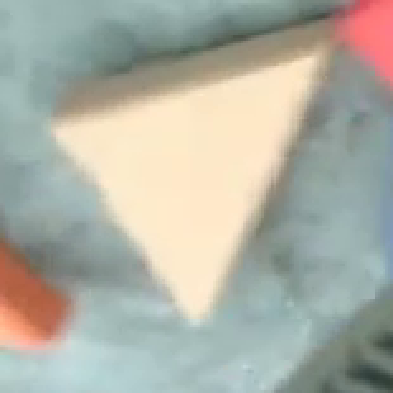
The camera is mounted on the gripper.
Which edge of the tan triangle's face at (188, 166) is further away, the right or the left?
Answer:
left
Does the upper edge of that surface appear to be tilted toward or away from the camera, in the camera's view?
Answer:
toward
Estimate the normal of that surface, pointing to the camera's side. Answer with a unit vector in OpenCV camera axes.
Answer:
x=-0.28, y=0.61, z=-0.74
